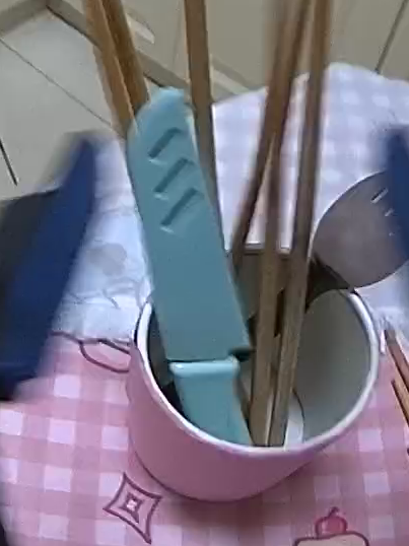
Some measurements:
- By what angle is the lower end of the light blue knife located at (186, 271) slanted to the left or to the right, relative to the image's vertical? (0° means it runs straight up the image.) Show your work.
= Ends: lower (224, 448); upper (154, 90)
Result: To the right by 11°
